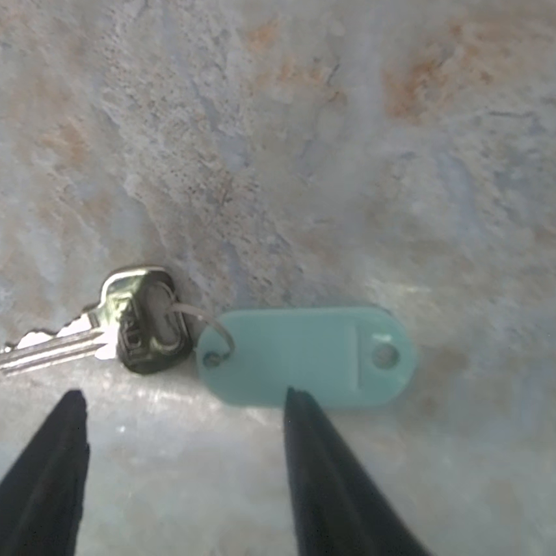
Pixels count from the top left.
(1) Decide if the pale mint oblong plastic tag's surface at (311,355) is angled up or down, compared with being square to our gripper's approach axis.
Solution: up
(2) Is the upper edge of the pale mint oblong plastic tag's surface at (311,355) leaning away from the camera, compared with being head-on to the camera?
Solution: no
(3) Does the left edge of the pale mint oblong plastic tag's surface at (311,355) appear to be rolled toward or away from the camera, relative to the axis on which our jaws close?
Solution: away
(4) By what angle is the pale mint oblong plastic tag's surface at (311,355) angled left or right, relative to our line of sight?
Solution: 6 degrees right
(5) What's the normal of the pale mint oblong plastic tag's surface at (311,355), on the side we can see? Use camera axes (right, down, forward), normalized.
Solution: x=0.03, y=0.36, z=-0.93
